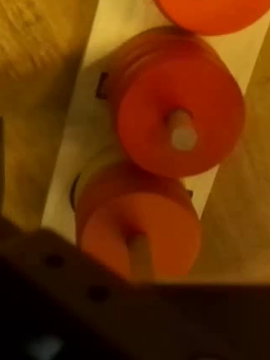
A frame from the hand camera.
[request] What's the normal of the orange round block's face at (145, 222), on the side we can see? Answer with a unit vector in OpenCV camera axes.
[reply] x=0.12, y=0.46, z=-0.88
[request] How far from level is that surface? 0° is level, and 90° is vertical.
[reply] 2°
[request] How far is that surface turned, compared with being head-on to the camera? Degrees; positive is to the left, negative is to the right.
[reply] -9
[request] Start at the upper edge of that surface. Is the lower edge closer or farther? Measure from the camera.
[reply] farther
